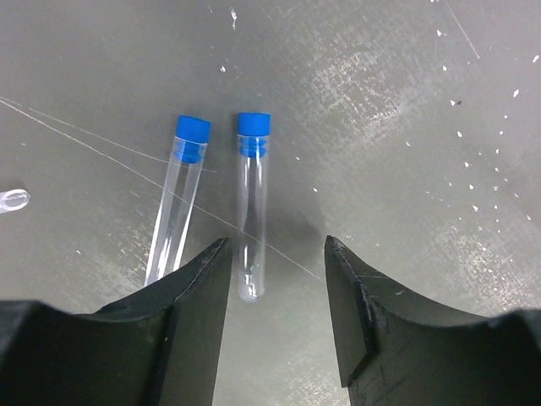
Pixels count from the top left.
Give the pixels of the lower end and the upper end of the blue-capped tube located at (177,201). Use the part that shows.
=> (158,287) and (195,118)
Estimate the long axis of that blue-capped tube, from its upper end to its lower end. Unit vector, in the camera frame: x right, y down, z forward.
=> (-0.28, 0.93, 0.25)
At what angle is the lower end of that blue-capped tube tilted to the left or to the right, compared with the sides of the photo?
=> Left by 13°
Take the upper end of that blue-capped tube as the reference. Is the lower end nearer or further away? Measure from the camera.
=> Further away
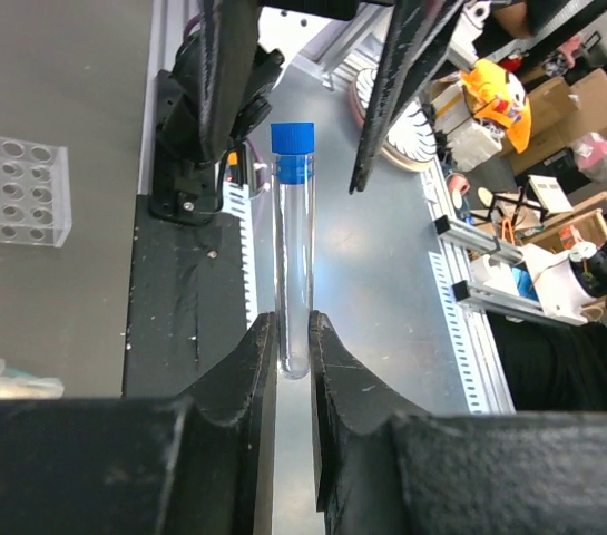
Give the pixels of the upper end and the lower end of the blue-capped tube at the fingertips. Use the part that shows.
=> (291,123) and (296,378)
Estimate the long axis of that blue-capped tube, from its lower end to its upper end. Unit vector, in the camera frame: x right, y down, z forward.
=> (-0.01, -0.94, -0.33)
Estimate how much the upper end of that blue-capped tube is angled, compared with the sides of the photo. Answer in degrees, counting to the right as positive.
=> -1
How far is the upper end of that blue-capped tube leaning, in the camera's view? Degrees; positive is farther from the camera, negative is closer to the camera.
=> -19
